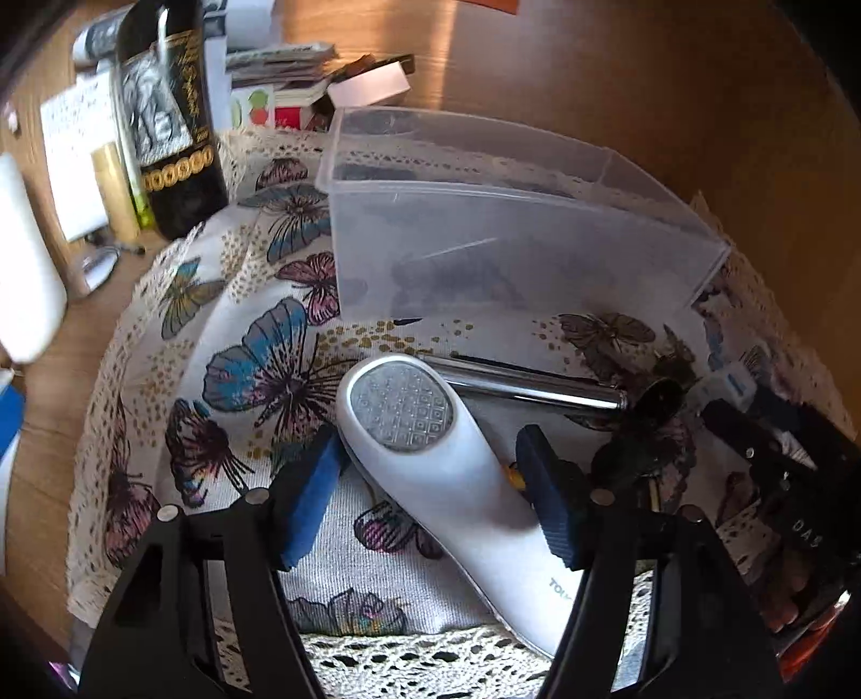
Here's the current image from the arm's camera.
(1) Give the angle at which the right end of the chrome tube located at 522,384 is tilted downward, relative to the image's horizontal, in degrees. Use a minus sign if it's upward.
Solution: 11
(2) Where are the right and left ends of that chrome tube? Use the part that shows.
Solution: 630,404 and 414,363
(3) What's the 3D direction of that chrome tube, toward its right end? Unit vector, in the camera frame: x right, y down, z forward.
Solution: [0.98, 0.20, 0.00]
